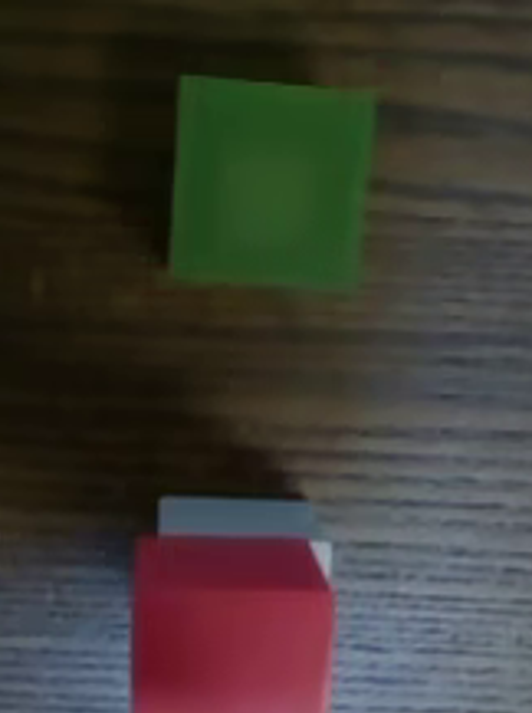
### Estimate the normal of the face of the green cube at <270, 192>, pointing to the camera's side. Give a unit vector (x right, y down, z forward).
(0.10, 0.11, -0.99)

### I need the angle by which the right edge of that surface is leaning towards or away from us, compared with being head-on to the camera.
Away by 6 degrees

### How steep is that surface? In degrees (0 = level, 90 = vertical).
1 degree

